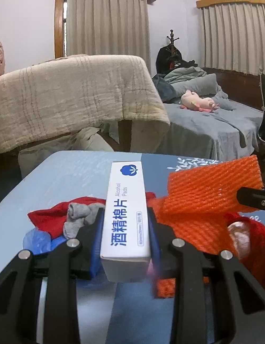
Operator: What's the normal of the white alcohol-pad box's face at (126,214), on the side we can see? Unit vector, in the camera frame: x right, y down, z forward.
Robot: (0.03, -0.80, -0.60)
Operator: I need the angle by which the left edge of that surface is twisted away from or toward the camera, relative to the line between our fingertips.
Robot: 0°
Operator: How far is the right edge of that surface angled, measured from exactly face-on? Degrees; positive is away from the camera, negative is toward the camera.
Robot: 1
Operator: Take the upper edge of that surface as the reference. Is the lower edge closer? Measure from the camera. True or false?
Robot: true
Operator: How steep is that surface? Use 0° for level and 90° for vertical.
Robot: 5°
